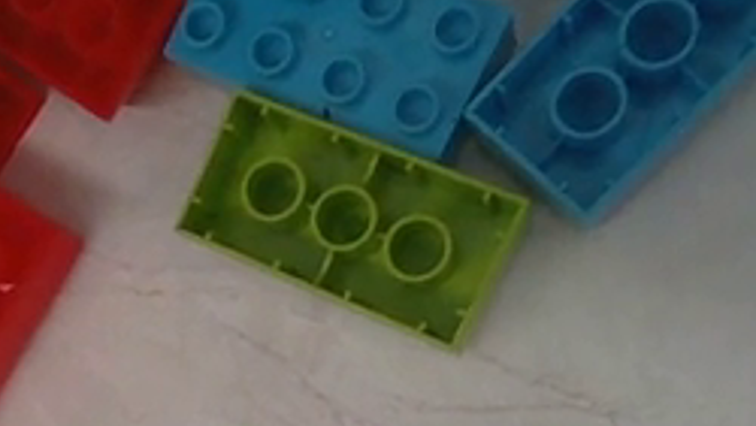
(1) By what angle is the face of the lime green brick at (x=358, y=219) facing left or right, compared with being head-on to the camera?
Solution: left by 15 degrees
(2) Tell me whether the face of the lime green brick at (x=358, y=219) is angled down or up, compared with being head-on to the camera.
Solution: up
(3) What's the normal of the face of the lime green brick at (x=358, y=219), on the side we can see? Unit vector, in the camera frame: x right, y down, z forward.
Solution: x=-0.24, y=-0.18, z=-0.95
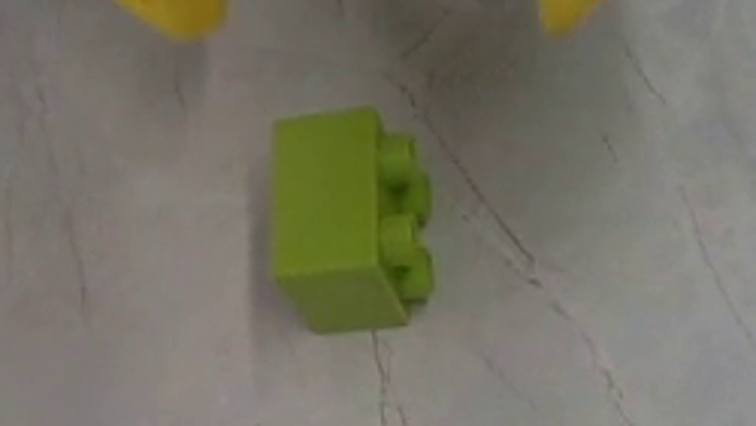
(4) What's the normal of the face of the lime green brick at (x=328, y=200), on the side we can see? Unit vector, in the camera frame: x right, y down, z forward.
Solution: x=-0.18, y=-0.40, z=-0.90
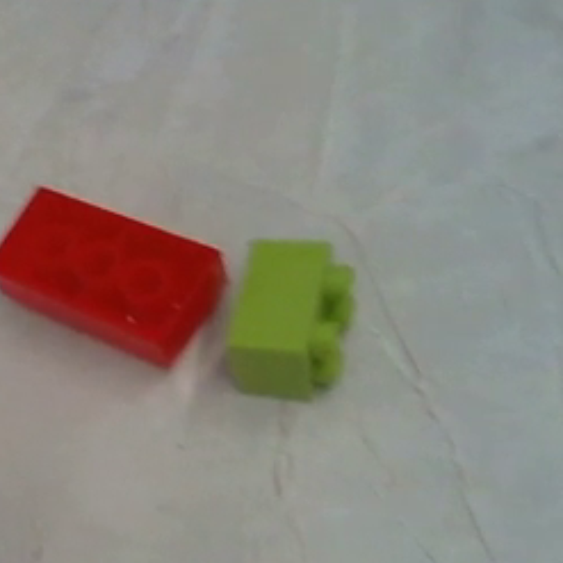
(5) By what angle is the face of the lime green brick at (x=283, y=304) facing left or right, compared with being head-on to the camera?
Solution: left by 4 degrees
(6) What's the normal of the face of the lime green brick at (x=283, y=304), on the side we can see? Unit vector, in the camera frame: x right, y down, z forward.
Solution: x=-0.07, y=-0.46, z=-0.88
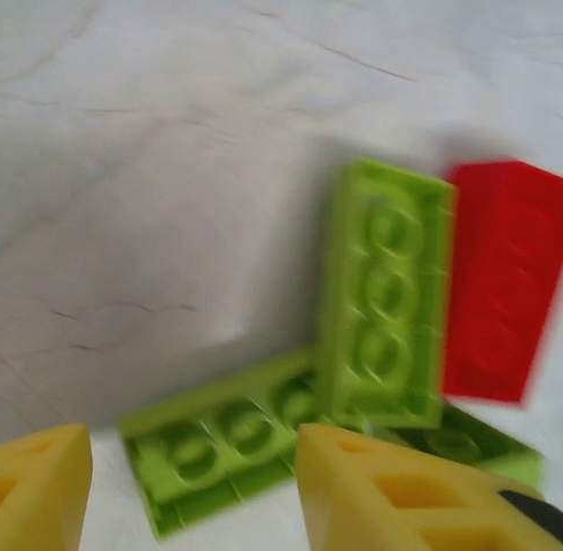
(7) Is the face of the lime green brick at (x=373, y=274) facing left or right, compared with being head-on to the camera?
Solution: right
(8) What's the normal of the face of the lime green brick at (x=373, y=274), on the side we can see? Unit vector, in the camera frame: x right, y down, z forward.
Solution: x=0.49, y=0.07, z=-0.87
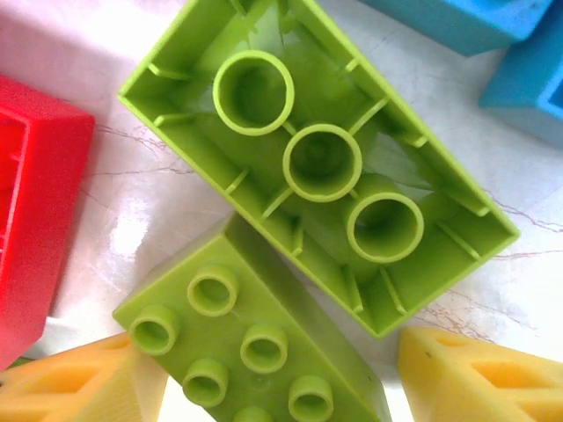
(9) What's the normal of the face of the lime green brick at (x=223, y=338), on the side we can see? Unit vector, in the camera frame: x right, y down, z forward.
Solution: x=-0.07, y=0.28, z=-0.96
